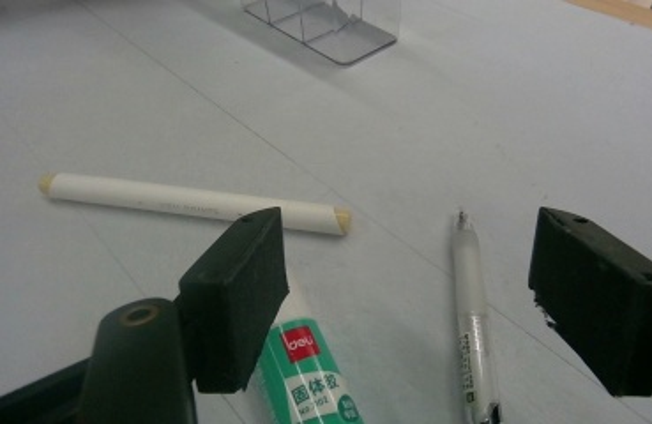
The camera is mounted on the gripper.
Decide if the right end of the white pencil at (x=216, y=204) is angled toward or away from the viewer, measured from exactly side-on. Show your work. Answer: Ends: right (x=351, y=219); left (x=39, y=184)
Axis, left to right (right, down, forward): (0.98, 0.11, -0.19)
Result: Toward the viewer
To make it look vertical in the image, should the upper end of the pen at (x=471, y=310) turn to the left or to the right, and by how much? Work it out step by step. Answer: Ends: upper (x=461, y=211); lower (x=483, y=423)
Result: Turn it to the right by 6 degrees
